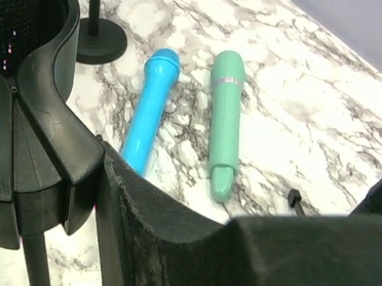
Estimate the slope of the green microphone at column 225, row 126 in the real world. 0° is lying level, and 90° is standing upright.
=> 4 degrees.
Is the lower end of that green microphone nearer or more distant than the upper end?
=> Nearer.
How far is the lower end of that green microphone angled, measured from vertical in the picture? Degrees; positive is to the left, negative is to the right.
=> 3
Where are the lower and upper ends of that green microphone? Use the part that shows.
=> column 220, row 202 and column 229, row 50
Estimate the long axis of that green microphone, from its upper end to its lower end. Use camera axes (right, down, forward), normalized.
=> (-0.11, 0.79, -0.61)
